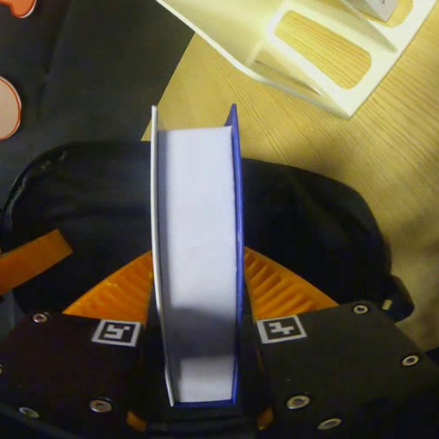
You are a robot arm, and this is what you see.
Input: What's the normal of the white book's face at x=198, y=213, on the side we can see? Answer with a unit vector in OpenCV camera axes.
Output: [0.02, 0.03, -1.00]
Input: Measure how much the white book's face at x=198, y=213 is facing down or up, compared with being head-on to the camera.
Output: 0°
